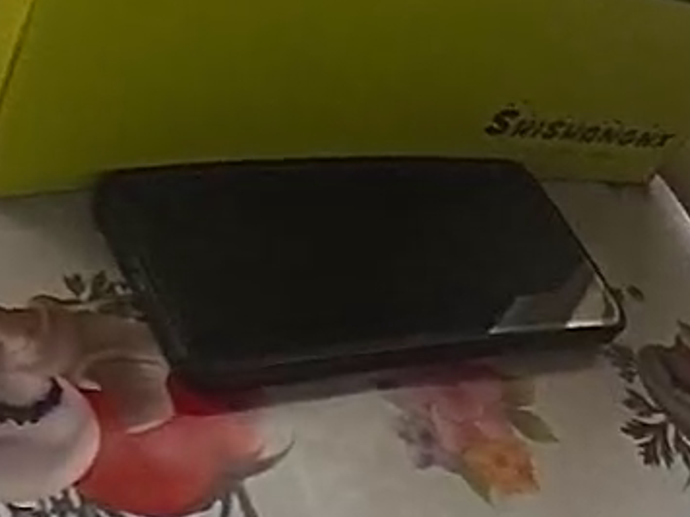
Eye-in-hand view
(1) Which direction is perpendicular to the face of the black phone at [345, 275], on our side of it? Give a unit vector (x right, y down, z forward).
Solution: x=0.42, y=-0.62, z=-0.66
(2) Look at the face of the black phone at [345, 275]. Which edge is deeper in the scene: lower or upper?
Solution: The upper edge
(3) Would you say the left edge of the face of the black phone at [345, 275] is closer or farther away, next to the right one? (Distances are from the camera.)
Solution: Closer
